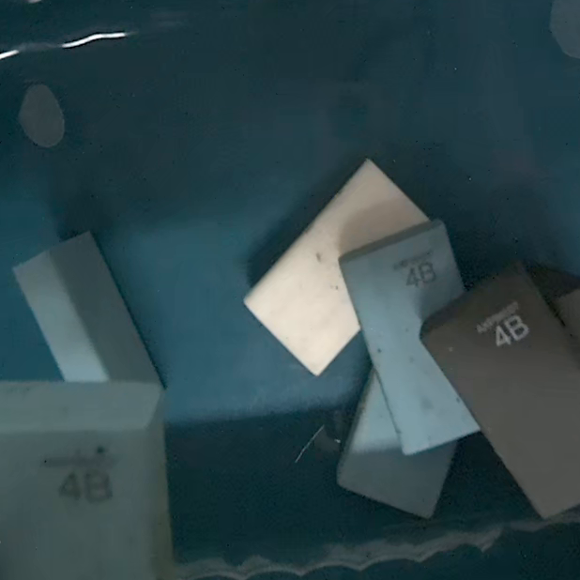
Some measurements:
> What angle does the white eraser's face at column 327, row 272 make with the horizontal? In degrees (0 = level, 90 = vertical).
1°.
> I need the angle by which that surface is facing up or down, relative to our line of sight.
Down by 12°.
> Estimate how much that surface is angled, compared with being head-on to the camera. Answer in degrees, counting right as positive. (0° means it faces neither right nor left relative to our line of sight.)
-3
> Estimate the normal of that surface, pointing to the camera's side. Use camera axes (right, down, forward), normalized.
[-0.11, 0.24, -0.96]
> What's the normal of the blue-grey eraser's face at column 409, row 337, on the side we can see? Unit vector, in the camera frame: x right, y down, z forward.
[-0.07, 0.26, -0.96]
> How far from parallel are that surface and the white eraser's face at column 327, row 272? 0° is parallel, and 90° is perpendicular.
3°.
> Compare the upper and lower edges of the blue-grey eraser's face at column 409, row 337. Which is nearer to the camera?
The upper edge.
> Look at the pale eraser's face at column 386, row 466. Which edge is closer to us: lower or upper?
The upper edge.
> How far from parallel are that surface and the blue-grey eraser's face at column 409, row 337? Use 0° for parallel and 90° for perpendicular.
4°.
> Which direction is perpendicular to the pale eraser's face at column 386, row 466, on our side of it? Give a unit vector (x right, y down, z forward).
[-0.09, 0.33, -0.94]
